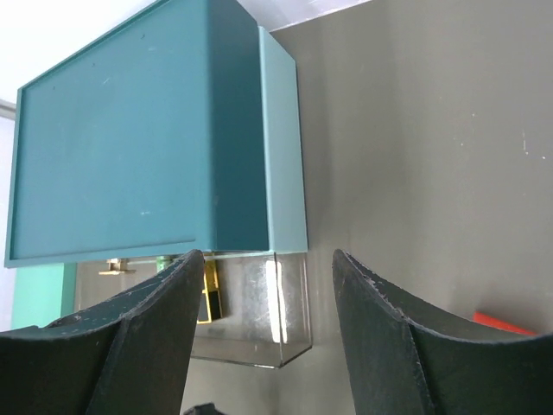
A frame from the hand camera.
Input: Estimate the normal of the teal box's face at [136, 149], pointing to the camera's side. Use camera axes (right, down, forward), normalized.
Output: x=-0.51, y=-0.10, z=-0.86
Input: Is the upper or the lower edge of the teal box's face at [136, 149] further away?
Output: Upper
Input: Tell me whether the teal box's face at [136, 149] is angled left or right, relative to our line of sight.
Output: Left
